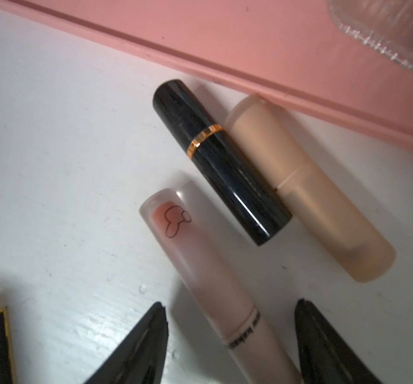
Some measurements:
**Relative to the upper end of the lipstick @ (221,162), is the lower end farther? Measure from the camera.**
no

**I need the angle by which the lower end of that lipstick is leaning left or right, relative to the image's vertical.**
right by 38 degrees

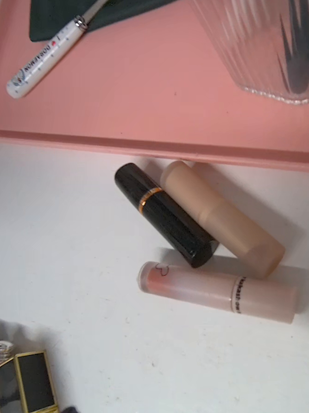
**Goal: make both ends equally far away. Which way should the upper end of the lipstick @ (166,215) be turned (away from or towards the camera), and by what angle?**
turn it towards the camera by 33 degrees

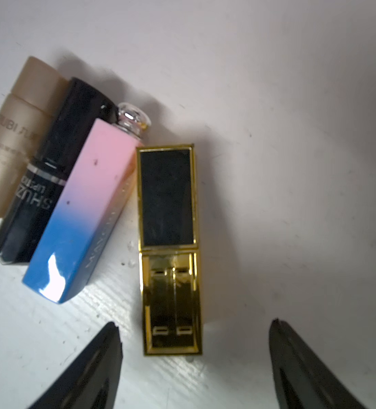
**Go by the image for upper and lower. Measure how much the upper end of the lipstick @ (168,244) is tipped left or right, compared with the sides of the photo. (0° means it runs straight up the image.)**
left by 3 degrees

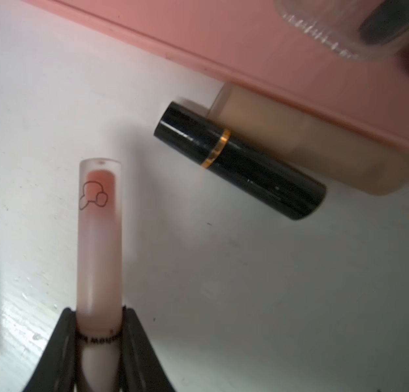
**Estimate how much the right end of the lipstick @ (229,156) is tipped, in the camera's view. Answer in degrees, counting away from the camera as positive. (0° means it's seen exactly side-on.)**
16

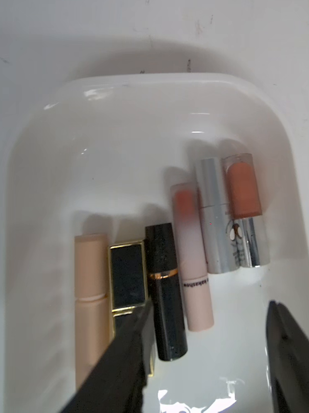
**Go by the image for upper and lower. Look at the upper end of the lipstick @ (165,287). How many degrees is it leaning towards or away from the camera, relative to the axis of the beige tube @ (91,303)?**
away by 3 degrees

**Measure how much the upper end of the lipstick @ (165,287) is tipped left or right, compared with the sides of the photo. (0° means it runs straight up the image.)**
left by 6 degrees

